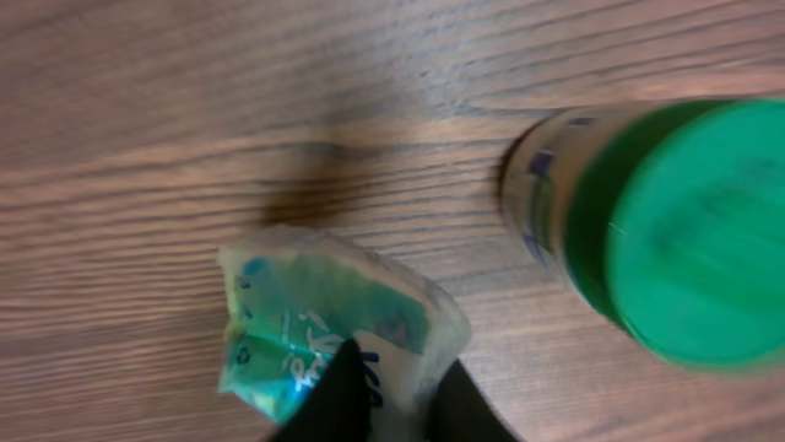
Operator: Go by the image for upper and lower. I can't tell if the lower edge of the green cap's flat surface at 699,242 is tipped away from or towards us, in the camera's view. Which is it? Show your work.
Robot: Normal (right, down, forward): [0.01, 0.22, -0.98]
Result: Away.
